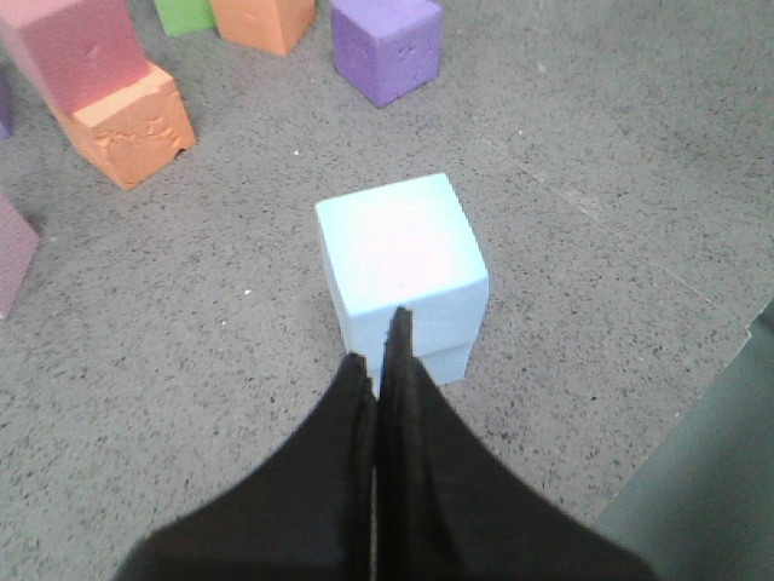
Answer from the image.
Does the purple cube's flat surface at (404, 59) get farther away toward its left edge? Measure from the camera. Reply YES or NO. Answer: NO
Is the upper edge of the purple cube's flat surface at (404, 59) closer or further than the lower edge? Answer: closer
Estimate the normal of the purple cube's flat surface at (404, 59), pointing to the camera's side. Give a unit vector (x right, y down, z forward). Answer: [0.62, 0.69, -0.39]
